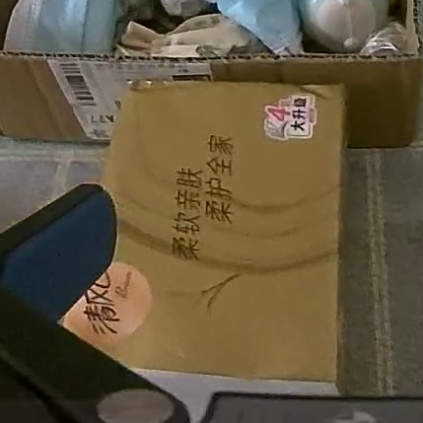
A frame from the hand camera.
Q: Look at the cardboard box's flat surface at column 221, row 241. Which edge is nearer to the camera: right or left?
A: the right edge
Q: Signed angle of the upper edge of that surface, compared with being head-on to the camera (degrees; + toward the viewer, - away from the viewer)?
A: -31
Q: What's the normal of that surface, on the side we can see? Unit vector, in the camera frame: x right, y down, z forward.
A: [-0.13, -0.54, -0.83]
